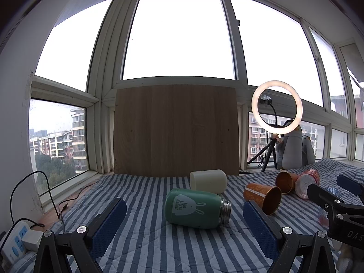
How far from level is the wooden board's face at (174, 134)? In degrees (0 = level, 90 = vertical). 82 degrees
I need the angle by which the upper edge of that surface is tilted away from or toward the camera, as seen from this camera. Away by 6 degrees
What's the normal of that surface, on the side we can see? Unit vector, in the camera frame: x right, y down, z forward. [0.03, -0.09, -1.00]
